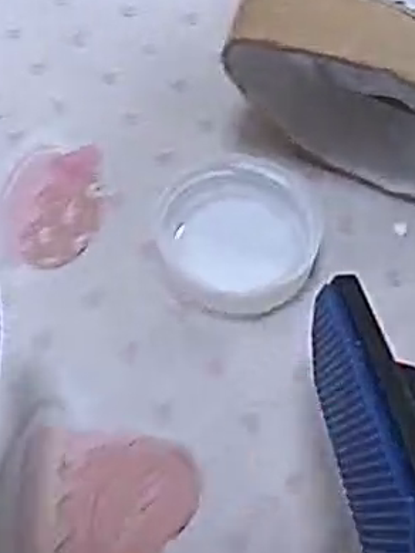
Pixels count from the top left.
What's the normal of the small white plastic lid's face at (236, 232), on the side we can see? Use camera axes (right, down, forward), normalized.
[0.06, -0.52, -0.85]
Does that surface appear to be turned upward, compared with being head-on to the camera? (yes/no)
Yes
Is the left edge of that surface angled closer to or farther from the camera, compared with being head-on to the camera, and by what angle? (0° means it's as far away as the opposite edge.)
Closer by 6°
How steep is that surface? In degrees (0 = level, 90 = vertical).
1°
